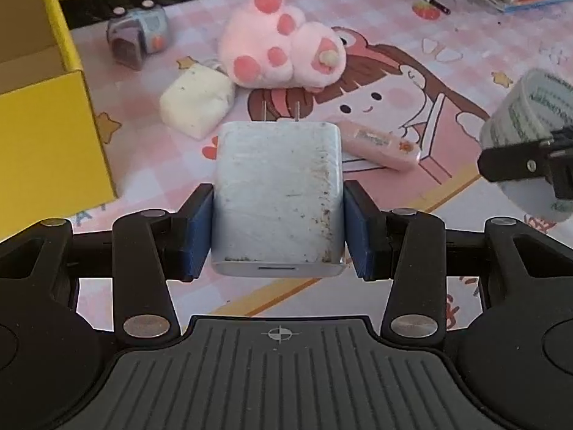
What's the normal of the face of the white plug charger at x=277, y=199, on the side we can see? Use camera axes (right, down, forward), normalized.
(-0.02, -0.28, -0.96)
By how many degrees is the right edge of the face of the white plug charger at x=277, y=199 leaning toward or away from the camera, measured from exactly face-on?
2° toward
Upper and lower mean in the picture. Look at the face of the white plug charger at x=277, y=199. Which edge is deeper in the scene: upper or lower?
upper
